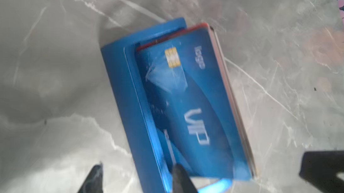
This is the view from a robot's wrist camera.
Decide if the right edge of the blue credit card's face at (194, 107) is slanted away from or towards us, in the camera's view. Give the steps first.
Normal (right, down, forward): x=-0.37, y=0.31, z=-0.88
Result: towards us
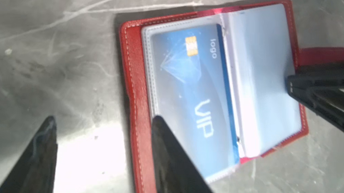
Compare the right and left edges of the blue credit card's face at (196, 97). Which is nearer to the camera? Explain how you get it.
Normal (right, down, forward): x=0.56, y=0.28, z=-0.78
Result: the left edge
